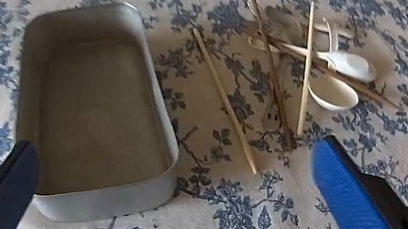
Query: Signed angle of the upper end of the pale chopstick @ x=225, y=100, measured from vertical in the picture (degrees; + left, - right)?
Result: 24
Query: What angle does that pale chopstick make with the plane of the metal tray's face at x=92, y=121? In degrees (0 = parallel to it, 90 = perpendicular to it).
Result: 1°
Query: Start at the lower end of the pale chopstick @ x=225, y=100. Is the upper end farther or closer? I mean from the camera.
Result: farther
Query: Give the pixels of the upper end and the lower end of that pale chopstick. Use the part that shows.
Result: x=193, y=27 and x=257, y=173
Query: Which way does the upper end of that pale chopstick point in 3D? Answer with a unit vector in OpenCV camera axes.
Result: [-0.29, -0.78, 0.55]
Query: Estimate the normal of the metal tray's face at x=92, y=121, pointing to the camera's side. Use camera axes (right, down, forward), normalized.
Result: [0.07, -0.58, -0.81]
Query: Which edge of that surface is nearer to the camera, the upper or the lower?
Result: the lower edge
